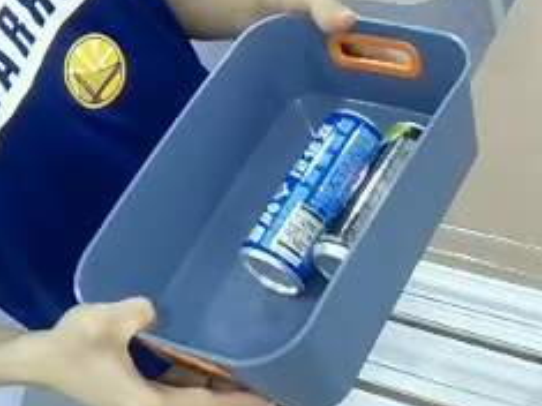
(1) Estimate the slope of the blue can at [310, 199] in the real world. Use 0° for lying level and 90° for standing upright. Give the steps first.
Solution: Ends: upper [362, 116]; lower [261, 284]
Axis, lower to upper (right, down, forward): (0.50, -0.82, 0.29)
Up: (-0.37, -0.57, -0.73)
Result: 4°
